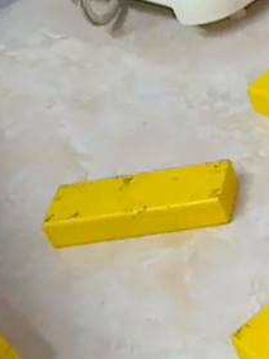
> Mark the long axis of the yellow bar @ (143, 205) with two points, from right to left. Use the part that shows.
(238, 193) and (41, 218)
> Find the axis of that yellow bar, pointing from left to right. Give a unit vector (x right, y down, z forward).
x=0.90, y=-0.12, z=-0.41
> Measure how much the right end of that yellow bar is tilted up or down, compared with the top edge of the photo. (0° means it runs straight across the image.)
7 degrees up.
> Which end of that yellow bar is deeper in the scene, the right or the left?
The left end.
